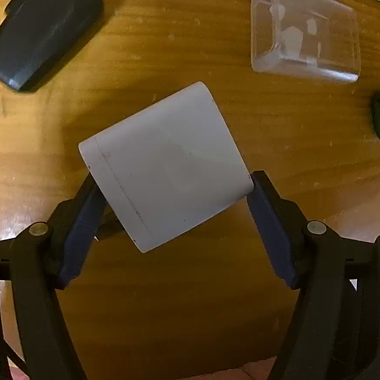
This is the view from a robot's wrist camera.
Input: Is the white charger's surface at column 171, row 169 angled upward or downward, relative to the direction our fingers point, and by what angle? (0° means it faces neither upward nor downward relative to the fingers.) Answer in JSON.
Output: {"direction": "up", "degrees": 18}
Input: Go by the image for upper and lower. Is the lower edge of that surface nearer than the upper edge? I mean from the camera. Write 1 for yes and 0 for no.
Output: 0
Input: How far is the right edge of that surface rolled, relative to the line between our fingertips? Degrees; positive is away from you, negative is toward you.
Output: 6
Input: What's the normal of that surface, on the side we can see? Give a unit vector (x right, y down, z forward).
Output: x=0.18, y=0.25, z=-0.95
